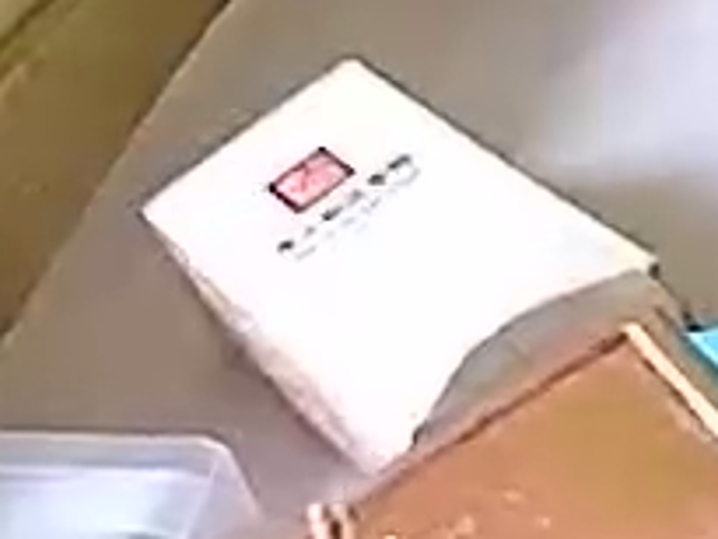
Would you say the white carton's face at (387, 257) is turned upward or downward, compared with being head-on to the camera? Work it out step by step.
Normal (right, down, forward): (-0.38, -0.76, -0.53)
Result: upward
